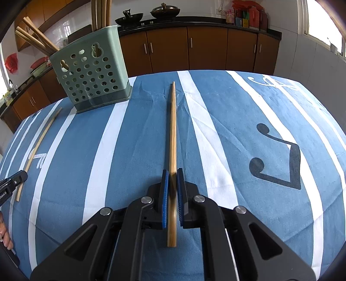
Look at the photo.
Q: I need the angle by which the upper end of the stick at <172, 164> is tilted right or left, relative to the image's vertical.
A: 1° right
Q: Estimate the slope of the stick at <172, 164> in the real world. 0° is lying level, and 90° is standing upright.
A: 2°
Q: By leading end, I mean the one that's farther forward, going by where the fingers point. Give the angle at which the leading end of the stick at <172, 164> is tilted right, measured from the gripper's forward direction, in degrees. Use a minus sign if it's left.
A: 1
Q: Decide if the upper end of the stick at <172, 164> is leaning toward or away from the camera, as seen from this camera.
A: Away
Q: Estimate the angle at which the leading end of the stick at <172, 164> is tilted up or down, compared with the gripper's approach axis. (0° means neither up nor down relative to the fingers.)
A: 33° up
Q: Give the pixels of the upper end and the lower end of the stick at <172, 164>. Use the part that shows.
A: <173, 81> and <172, 247>
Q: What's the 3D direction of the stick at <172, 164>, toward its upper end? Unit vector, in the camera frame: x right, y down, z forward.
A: (0.01, -0.74, 0.67)
